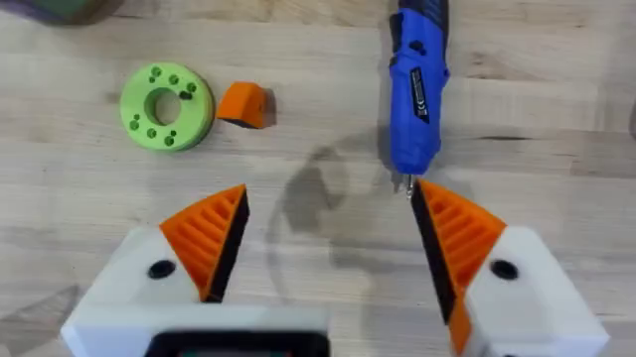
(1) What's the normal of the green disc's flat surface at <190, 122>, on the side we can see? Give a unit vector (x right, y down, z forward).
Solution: [-0.06, 0.05, -1.00]
